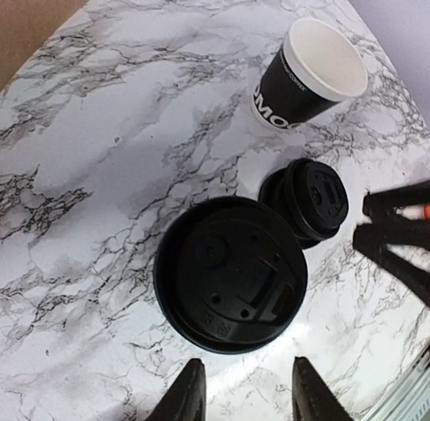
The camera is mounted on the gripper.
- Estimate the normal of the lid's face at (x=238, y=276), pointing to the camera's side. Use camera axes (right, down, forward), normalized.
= [0.26, -0.25, -0.93]
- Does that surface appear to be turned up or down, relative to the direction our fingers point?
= Up
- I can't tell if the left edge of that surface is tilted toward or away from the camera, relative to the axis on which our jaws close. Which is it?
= Toward
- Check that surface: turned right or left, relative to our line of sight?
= Right
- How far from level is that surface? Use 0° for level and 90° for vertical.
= 4 degrees
